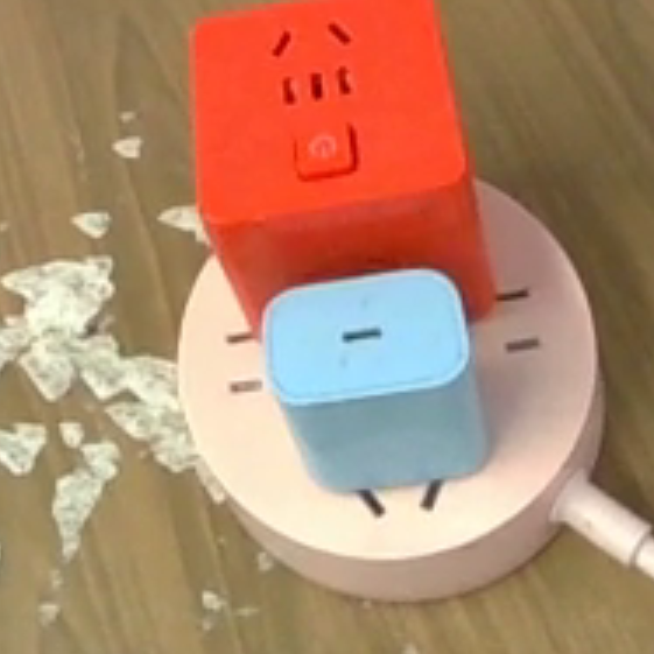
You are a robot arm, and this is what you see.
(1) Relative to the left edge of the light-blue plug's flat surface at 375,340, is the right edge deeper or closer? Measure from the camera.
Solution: Closer
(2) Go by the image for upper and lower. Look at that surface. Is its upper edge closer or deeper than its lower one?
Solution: Deeper
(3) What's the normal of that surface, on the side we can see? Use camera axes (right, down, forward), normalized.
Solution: x=-0.17, y=-0.46, z=-0.87
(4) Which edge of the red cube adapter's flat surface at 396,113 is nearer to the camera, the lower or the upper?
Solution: Lower
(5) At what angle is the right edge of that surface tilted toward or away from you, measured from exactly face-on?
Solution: Toward by 11 deg
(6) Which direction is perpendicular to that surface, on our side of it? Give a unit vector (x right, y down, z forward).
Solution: x=-0.19, y=-0.42, z=-0.89
